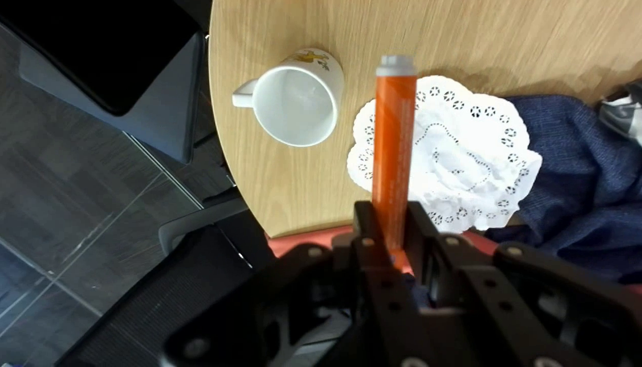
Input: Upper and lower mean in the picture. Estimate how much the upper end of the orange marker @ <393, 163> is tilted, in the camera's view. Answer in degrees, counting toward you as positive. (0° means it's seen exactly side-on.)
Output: 13
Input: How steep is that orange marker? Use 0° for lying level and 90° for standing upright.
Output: 23 degrees
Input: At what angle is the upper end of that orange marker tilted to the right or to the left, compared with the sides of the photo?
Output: 2 degrees to the right
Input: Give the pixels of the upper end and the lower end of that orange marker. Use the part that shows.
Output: <398, 55> and <388, 268>
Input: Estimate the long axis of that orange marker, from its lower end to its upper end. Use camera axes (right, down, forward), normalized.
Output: x=-0.01, y=-0.96, z=-0.27
